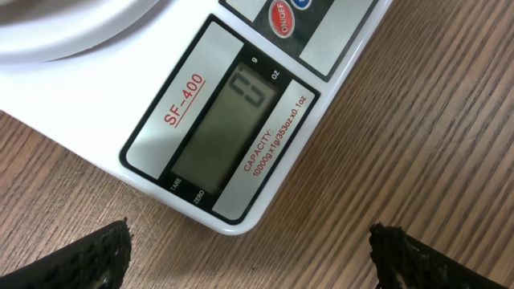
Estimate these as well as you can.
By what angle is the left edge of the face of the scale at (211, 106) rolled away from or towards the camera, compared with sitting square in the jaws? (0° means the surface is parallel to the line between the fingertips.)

11° towards.

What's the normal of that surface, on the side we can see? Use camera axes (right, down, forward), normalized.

[0.19, 0.07, -0.98]

